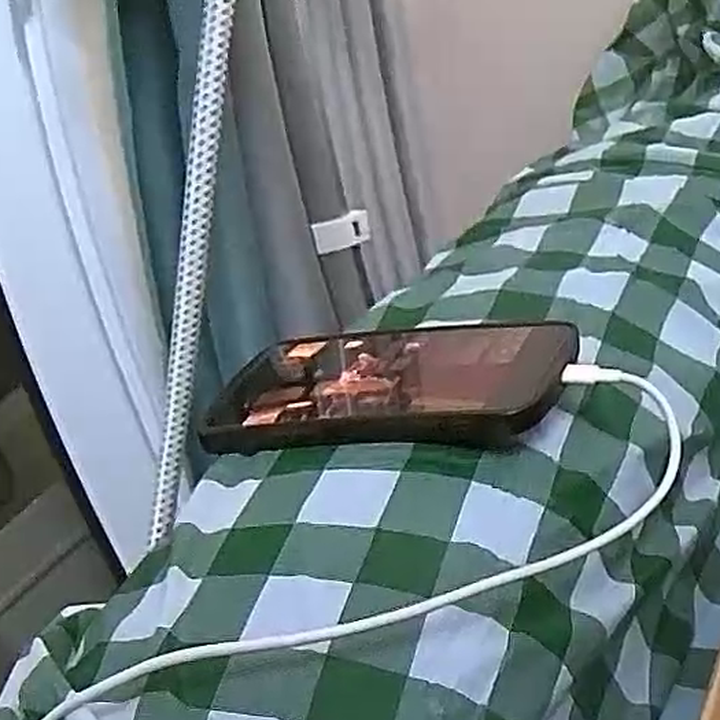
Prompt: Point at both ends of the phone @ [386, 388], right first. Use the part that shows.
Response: [577, 380] and [198, 408]

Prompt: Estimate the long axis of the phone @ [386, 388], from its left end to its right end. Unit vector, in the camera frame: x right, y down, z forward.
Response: (0.90, -0.03, -0.43)

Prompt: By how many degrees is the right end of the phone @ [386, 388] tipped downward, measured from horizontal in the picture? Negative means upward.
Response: -4

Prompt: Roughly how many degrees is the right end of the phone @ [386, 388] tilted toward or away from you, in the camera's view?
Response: 25 degrees toward

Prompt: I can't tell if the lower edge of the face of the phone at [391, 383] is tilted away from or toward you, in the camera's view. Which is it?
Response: Toward

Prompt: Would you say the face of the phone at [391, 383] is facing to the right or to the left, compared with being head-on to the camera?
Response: Left

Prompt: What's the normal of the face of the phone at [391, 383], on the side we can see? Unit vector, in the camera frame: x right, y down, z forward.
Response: (-0.24, -0.87, -0.42)

